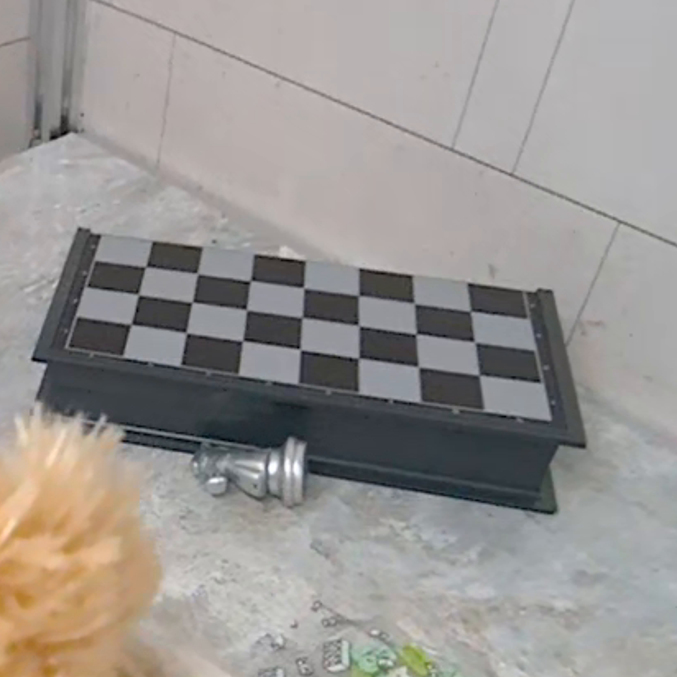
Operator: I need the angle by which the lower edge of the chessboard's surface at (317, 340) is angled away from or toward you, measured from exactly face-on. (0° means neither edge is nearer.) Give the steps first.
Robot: Normal (right, down, forward): [0.19, -0.83, -0.53]
Result: toward by 57 degrees
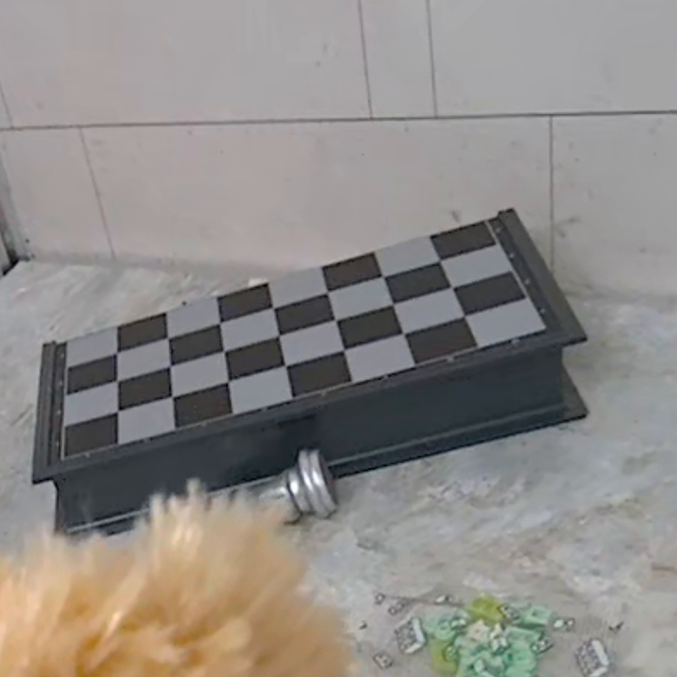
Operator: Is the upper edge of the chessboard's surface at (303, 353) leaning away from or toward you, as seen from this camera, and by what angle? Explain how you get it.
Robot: Normal (right, down, forward): [-0.17, -0.85, -0.50]
Result: away by 59 degrees
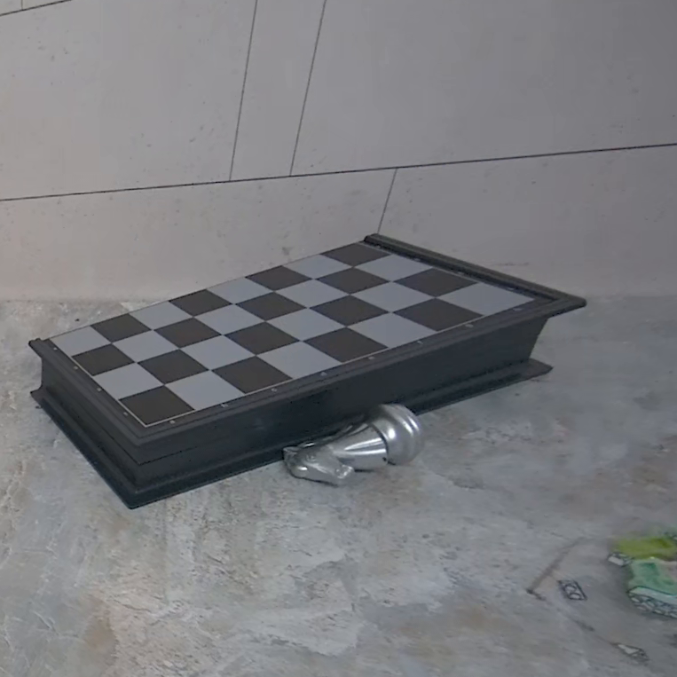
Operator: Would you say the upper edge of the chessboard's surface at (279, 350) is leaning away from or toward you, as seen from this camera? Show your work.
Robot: Normal (right, down, forward): [0.17, -0.87, -0.46]
Result: away
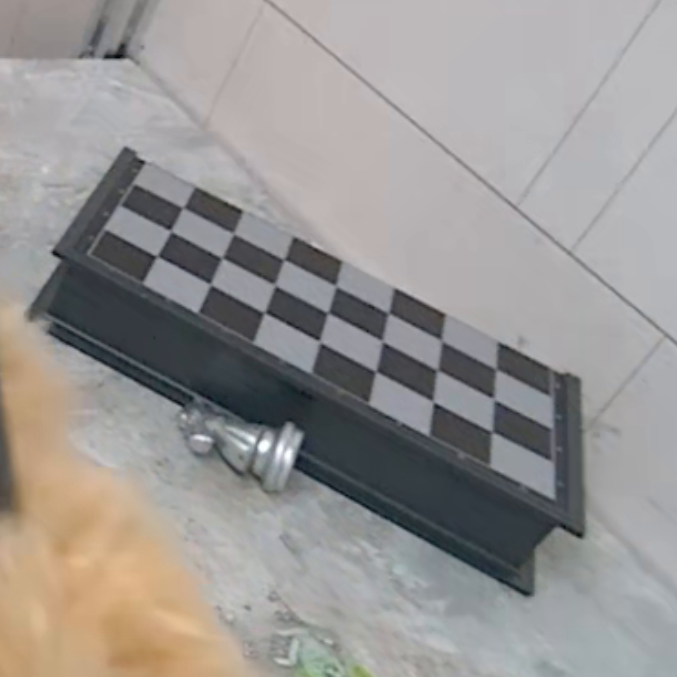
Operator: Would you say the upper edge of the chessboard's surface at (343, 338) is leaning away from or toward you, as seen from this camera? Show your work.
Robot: Normal (right, down, forward): [0.46, -0.75, -0.48]
Result: away
